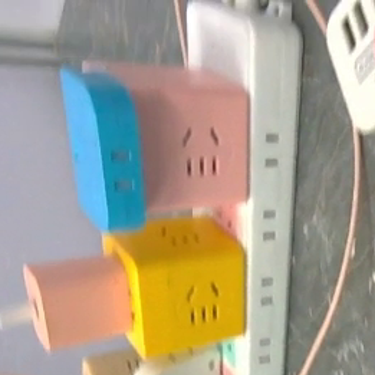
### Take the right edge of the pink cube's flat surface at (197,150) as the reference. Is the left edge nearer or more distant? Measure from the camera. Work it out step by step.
Normal (right, down, forward): (0.40, 0.27, -0.88)
Result: Nearer.

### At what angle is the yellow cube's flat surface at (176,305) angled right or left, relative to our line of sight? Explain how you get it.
Normal (right, down, forward): (0.35, 0.29, -0.89)
Result: 23° right.

